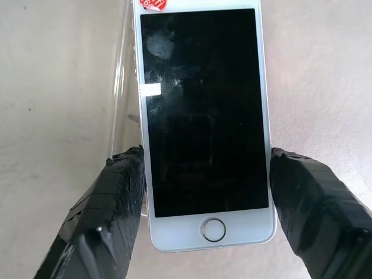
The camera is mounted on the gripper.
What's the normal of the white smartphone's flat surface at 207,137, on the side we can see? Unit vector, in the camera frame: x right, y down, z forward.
[0.03, 0.00, -1.00]

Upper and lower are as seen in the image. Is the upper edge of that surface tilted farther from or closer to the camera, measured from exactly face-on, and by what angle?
0°

